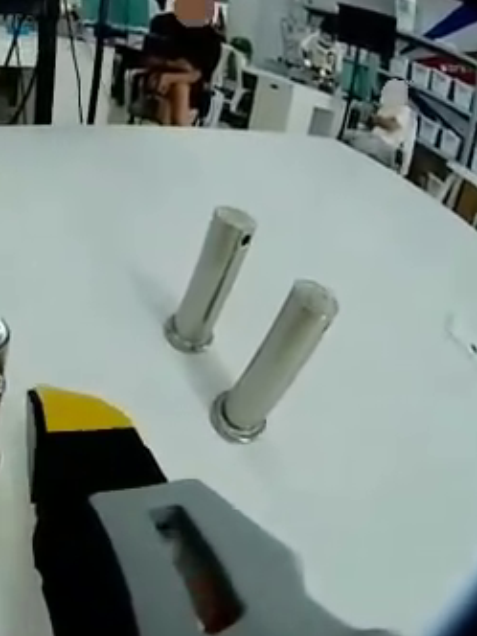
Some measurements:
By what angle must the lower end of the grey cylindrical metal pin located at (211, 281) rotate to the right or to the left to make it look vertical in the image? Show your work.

Ends: lower (179, 349); upper (238, 210)
Result: Turn it to the right by 23°.

